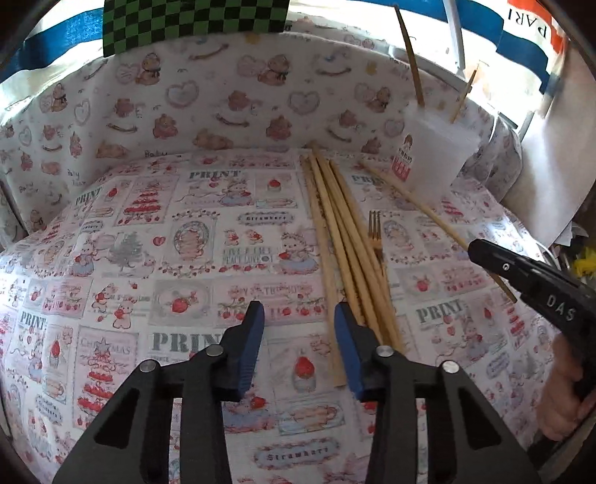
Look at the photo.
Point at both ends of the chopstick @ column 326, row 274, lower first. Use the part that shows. column 339, row 386 and column 308, row 162
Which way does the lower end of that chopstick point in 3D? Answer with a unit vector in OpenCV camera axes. x=0.05, y=0.76, z=-0.65
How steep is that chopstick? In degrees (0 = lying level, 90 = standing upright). 0°
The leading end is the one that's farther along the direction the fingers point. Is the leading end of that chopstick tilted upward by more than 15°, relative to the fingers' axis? yes
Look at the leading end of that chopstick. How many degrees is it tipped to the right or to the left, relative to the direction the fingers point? left by 3°
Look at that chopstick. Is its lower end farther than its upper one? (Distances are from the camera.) no
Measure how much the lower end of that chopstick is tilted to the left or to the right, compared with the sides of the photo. right by 8°
